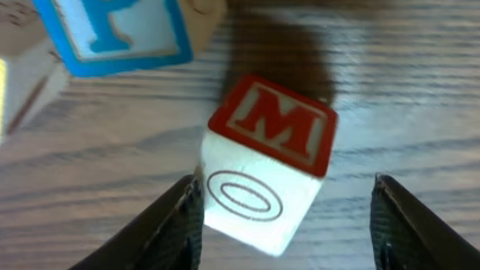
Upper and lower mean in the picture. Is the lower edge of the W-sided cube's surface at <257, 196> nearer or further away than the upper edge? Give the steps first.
Normal (right, down, forward): (-0.32, 0.53, -0.78)
Result: Further away
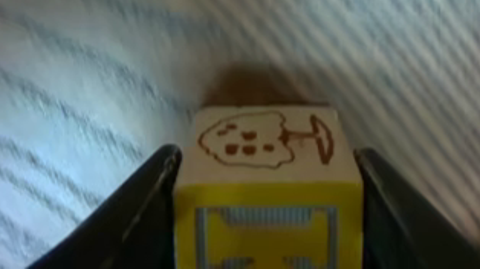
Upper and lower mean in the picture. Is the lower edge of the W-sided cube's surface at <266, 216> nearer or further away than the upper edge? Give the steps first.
Normal (right, down, forward): (-0.05, 0.38, -0.92)
Result: Further away
